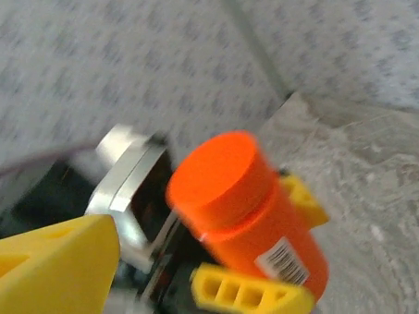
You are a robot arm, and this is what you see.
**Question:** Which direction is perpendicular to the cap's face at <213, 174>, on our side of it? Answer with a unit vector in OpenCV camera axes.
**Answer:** [-0.48, -0.67, -0.57]

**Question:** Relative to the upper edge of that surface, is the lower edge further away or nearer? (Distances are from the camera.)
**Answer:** Nearer.

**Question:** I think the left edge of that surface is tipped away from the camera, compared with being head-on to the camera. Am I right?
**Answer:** Yes.

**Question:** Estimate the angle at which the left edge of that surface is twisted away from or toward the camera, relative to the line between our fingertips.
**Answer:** 20 deg away.

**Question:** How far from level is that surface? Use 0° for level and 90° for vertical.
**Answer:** 5 deg.

